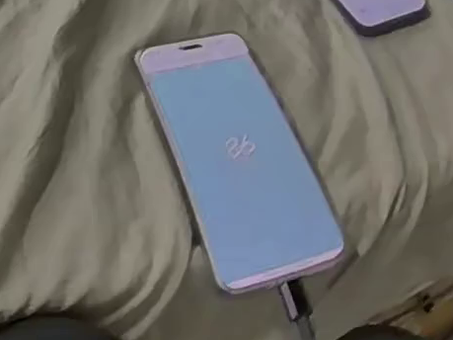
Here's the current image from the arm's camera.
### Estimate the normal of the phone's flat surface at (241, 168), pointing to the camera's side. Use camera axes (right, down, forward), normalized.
[0.26, -0.55, -0.79]

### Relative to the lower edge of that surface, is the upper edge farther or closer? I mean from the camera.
Farther.

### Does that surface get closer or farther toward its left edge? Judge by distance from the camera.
Closer.

